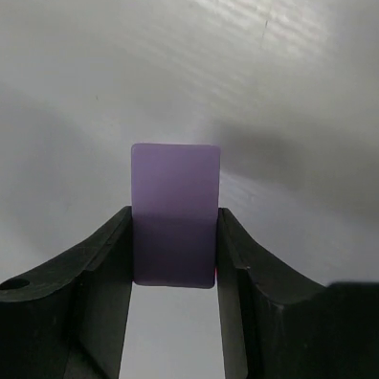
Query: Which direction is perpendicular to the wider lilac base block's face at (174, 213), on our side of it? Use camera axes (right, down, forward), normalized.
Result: [-0.07, 0.15, -0.99]
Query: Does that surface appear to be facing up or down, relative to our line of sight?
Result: Down
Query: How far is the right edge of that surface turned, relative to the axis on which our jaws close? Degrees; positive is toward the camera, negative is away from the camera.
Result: 4
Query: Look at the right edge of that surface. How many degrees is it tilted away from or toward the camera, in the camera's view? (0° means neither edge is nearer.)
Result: Toward the camera by 7 deg
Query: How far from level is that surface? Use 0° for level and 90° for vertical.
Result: 22 deg
